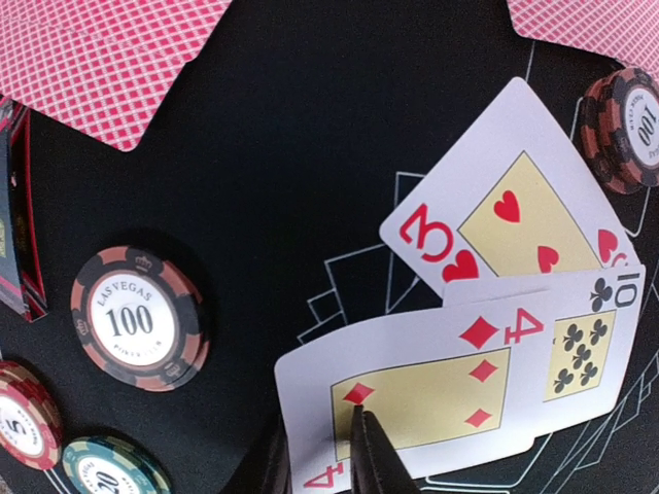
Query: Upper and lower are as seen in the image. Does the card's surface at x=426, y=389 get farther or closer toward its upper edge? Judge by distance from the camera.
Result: closer
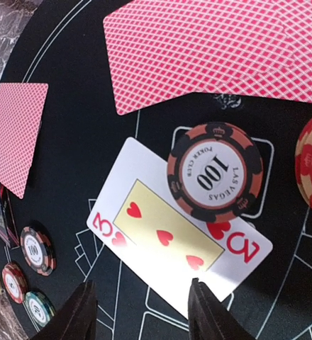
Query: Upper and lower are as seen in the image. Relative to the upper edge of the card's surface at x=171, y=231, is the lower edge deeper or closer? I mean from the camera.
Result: deeper
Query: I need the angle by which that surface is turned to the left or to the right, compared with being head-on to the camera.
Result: left by 26°
